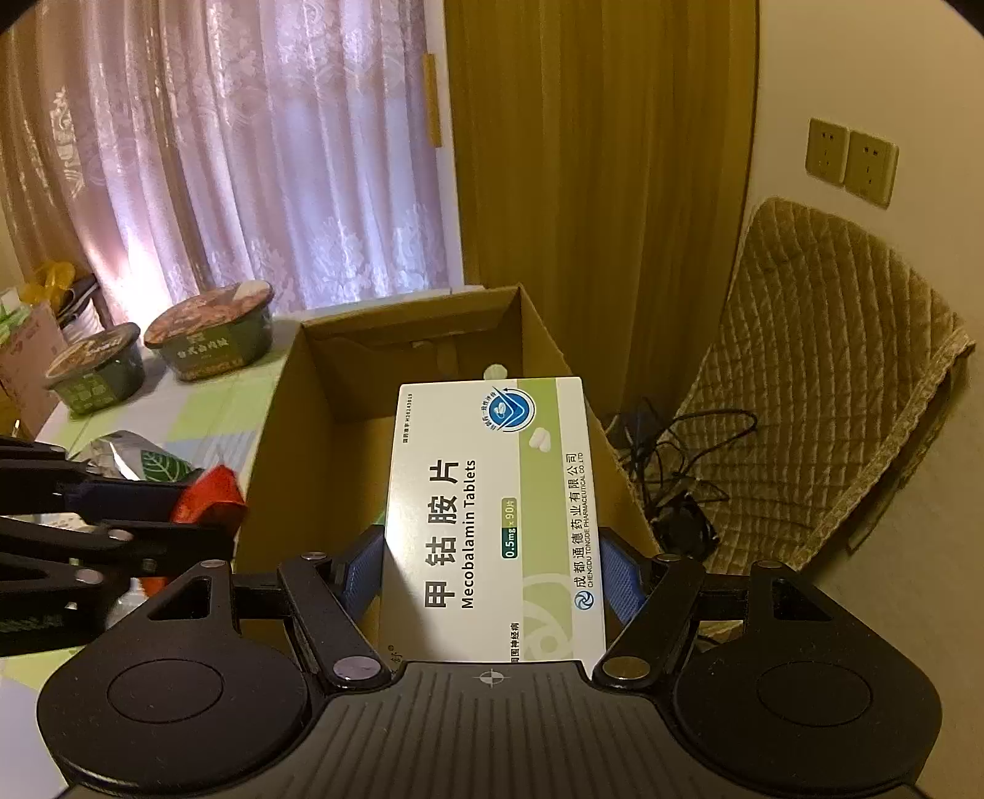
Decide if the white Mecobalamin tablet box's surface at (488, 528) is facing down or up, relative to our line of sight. up
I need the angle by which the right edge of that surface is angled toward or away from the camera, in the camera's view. 4 degrees toward the camera
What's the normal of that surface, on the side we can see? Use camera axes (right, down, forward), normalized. [-0.07, -0.53, -0.84]
